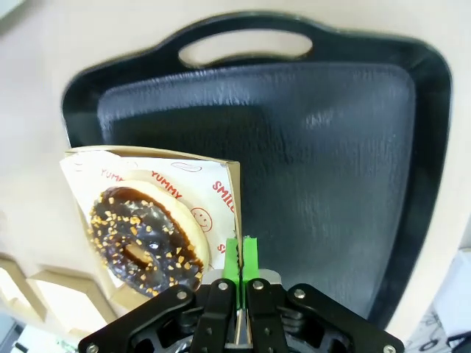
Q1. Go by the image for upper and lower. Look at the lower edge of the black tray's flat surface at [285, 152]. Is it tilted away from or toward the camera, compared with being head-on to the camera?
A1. away

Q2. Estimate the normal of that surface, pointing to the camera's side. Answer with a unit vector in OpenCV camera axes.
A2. (-0.11, 0.43, -0.90)

